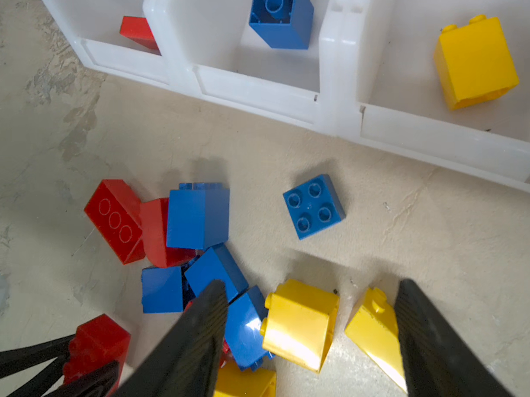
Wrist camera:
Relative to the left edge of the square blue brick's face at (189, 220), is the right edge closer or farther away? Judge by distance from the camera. closer
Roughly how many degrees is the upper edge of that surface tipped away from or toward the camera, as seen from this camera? toward the camera by 7°
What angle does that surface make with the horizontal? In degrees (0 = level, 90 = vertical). 2°
